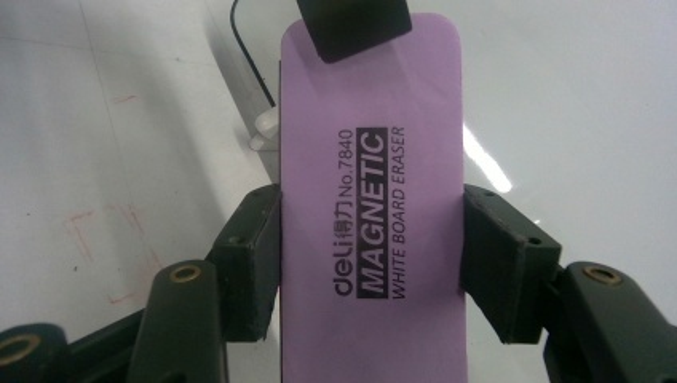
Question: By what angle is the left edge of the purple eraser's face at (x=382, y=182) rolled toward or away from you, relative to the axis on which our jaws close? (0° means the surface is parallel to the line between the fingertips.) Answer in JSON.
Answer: {"direction": "away", "degrees": 3}

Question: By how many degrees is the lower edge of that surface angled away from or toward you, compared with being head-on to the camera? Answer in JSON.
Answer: {"direction": "none", "degrees": 0}

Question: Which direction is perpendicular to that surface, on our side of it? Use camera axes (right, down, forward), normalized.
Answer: x=-0.04, y=0.02, z=-1.00

